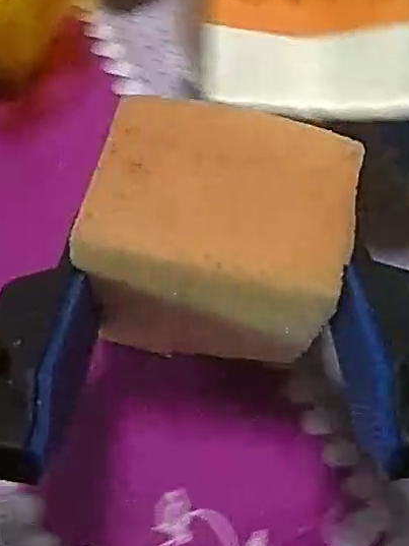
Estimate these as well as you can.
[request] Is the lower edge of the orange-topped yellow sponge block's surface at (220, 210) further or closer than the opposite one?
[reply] Closer.
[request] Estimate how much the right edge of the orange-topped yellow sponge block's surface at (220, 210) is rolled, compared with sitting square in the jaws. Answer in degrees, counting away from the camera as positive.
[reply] 0
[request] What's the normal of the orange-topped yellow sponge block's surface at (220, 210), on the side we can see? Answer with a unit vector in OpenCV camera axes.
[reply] (0.00, -0.42, -0.91)
